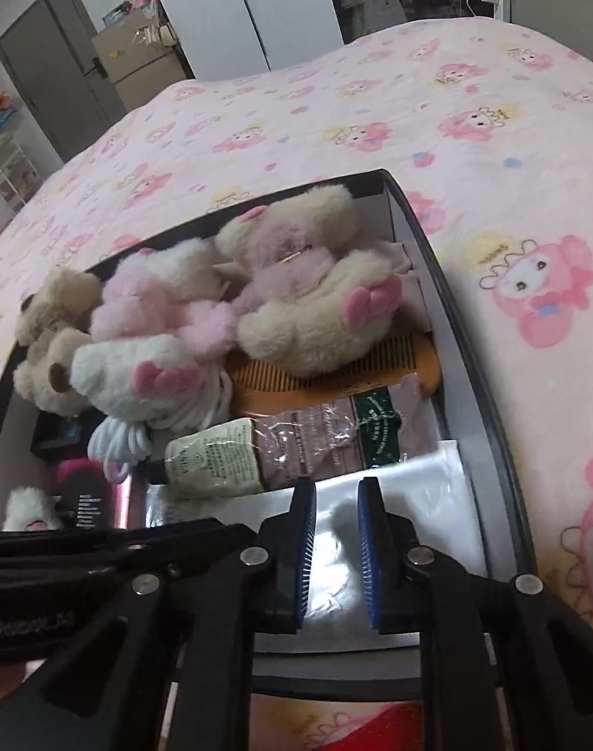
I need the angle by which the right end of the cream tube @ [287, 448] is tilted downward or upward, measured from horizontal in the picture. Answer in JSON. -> {"direction": "up", "degrees": 13}
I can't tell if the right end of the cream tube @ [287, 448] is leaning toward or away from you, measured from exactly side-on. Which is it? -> toward
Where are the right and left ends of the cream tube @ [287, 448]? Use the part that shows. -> [427, 414] and [146, 478]
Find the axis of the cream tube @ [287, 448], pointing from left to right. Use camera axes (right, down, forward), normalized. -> [0.95, -0.25, -0.17]
